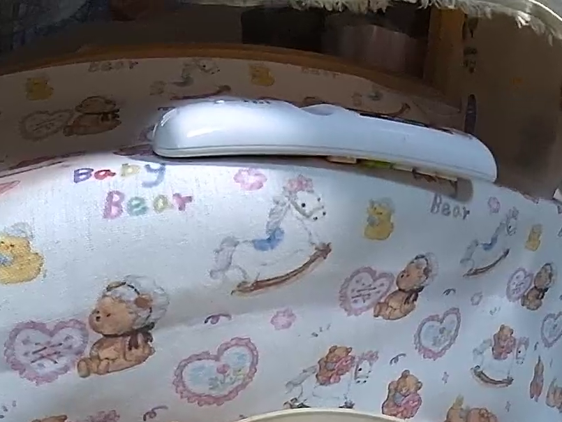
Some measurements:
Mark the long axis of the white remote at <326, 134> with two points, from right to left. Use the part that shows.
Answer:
<498, 170> and <150, 133>
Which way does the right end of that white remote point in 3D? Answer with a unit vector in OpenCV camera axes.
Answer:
[0.95, 0.00, 0.30]
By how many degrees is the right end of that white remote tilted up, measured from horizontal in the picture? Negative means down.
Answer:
-6
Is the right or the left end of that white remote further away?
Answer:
Right.
